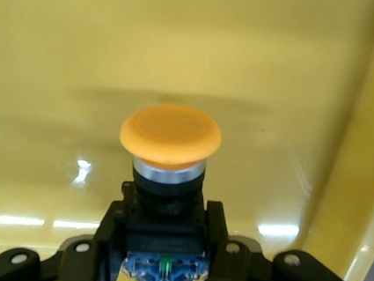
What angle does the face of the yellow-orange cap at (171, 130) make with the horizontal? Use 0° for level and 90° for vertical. 90°
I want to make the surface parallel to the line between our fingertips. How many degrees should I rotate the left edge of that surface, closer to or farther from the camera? turn it farther from the camera by 3°
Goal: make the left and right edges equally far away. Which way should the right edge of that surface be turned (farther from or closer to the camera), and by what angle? turn it closer to the camera by 1°
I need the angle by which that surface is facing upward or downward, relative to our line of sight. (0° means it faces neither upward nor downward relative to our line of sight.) up by 57°
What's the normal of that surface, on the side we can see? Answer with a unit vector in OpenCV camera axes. [0.03, -0.82, -0.57]
